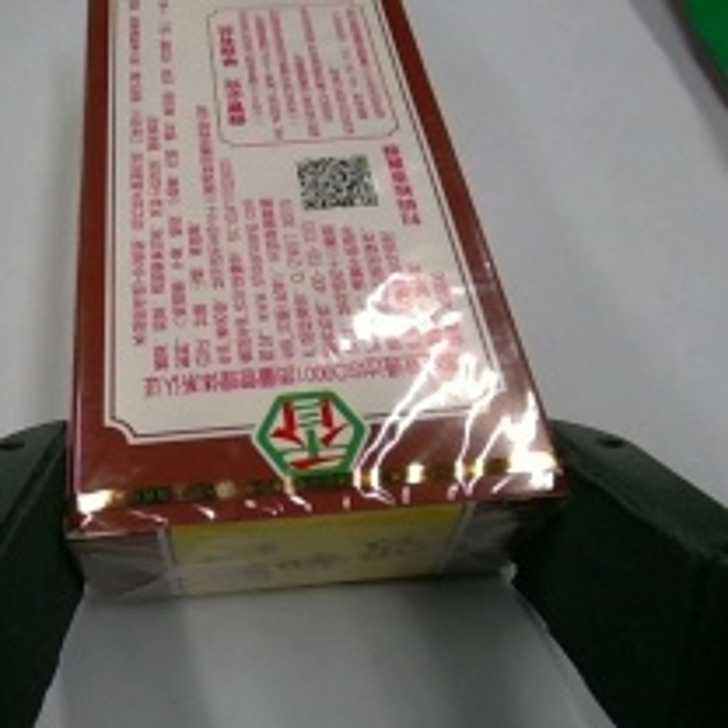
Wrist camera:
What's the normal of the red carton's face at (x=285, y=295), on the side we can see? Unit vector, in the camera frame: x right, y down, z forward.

[0.11, -0.51, -0.85]

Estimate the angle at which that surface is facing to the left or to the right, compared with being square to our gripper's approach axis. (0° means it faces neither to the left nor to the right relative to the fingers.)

left by 3°

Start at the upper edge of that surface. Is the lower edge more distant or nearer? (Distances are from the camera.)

nearer

